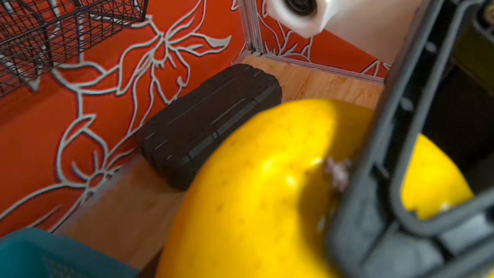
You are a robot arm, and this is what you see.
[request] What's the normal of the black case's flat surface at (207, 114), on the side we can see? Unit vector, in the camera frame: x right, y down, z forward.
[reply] (-0.18, -0.67, -0.72)
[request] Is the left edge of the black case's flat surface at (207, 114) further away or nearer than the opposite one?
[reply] further away
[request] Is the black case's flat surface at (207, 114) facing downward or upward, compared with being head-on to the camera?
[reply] up
